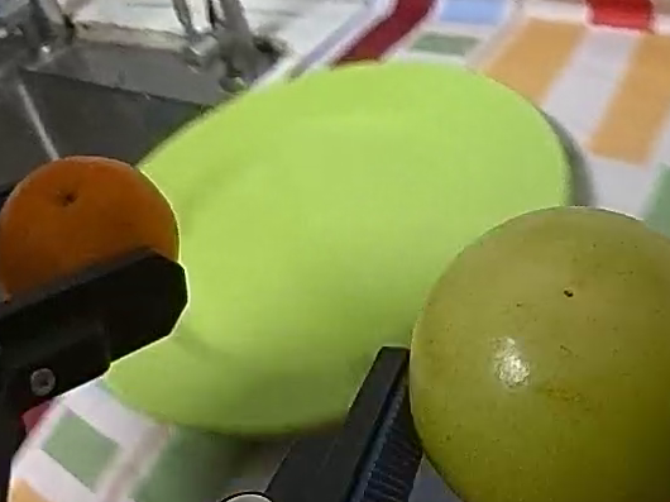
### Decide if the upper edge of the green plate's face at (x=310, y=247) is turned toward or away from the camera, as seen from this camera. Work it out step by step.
Normal (right, down, forward): [-0.31, -0.69, -0.65]
Result: Away.

